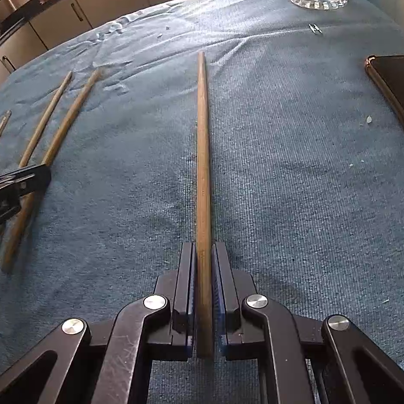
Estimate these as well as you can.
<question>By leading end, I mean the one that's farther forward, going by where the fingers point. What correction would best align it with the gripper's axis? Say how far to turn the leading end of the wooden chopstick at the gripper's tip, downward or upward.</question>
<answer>Turn it downward by 42°</answer>
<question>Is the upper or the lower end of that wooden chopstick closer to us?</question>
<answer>The lower end</answer>
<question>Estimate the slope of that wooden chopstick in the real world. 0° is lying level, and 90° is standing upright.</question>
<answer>0°</answer>
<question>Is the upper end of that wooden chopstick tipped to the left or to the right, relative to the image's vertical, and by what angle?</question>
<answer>To the left by 1°</answer>
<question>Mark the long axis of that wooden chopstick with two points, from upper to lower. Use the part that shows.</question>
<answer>(201, 51) and (204, 357)</answer>
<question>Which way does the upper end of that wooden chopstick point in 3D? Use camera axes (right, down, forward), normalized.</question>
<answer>[-0.01, -0.87, 0.48]</answer>
